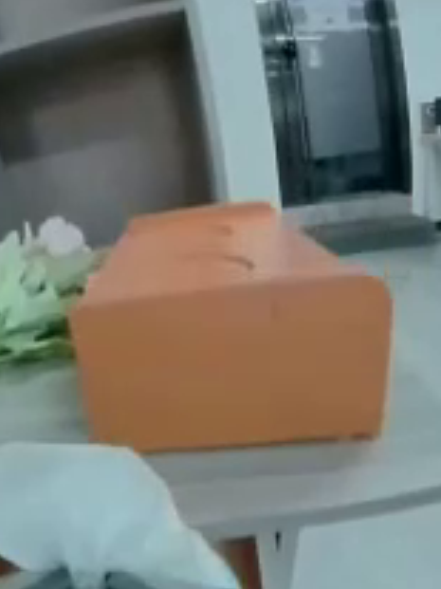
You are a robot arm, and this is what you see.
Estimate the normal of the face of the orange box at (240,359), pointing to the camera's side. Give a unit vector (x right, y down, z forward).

[0.06, 0.26, -0.96]

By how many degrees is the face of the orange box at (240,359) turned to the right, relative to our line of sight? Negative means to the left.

6

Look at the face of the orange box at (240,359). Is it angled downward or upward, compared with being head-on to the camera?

Down

